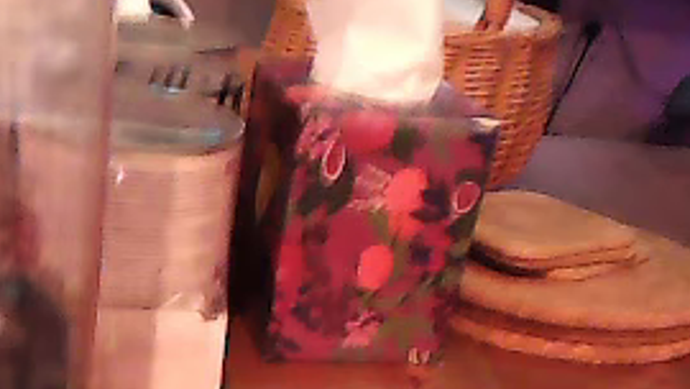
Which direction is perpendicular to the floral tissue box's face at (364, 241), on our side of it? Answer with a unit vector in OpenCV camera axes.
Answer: x=0.24, y=0.31, z=-0.92
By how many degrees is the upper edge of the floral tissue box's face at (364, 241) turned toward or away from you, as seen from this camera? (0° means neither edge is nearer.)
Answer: Toward by 21 deg
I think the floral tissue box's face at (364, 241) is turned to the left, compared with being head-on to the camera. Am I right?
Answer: No
